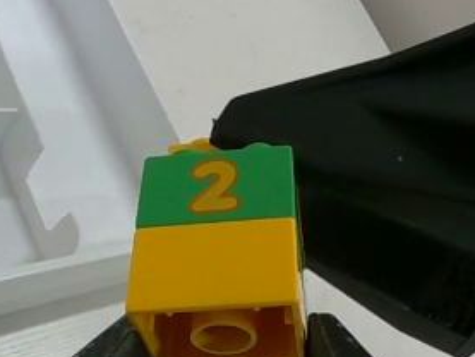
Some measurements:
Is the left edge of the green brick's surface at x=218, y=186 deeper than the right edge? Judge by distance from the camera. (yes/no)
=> yes
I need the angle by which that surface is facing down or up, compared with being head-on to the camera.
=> 41 degrees up
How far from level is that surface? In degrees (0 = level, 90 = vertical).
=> 45 degrees
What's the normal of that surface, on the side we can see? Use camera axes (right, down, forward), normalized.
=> x=-0.15, y=-0.66, z=-0.74
